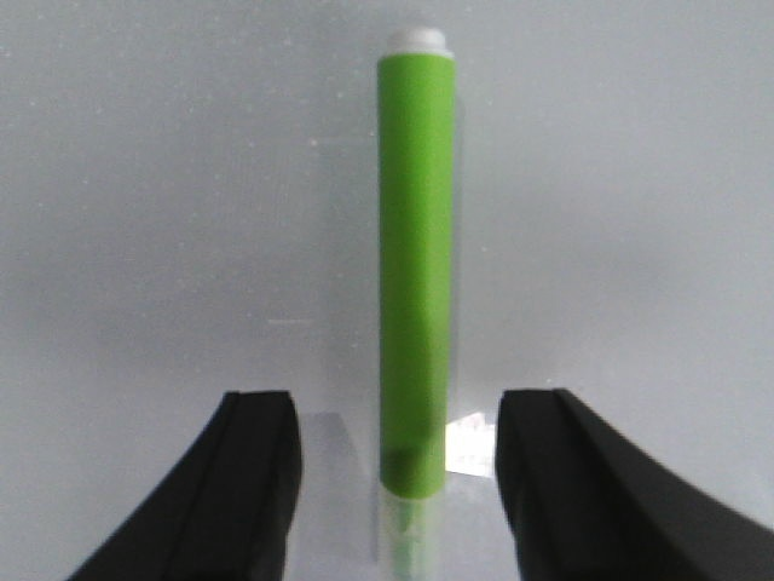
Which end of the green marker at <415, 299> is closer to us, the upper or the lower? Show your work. Ends: upper <419, 28>; lower <412, 579>
Axis, lower to upper (right, down, forward): x=0.00, y=-0.97, z=-0.23
Result: the upper end
